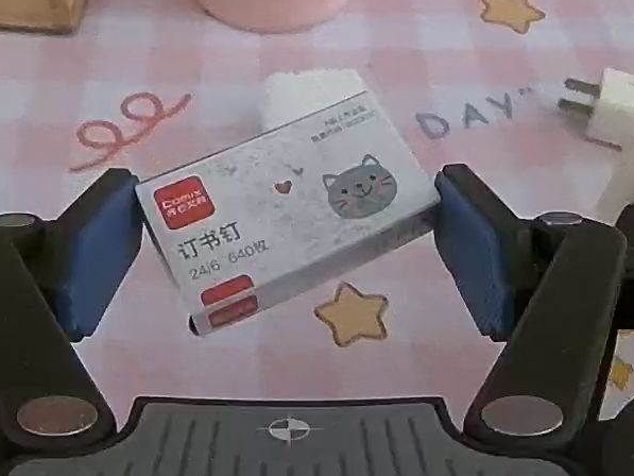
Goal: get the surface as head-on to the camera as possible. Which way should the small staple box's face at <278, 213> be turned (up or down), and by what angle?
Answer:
Turn it 27° down.
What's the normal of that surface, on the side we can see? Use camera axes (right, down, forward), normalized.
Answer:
[0.02, -0.42, -0.91]
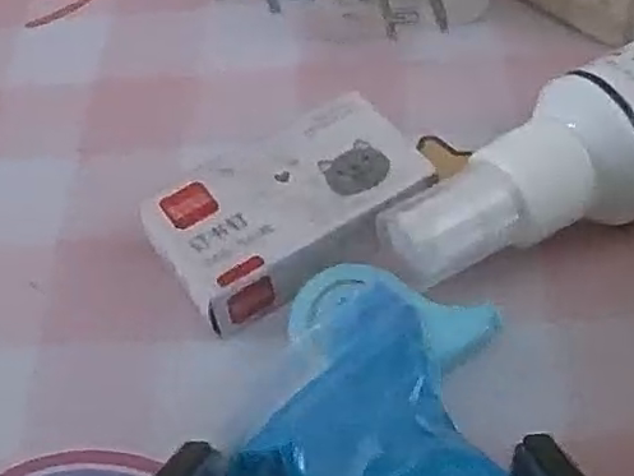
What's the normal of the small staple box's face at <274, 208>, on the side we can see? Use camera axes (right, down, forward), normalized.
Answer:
[-0.06, -0.58, -0.81]
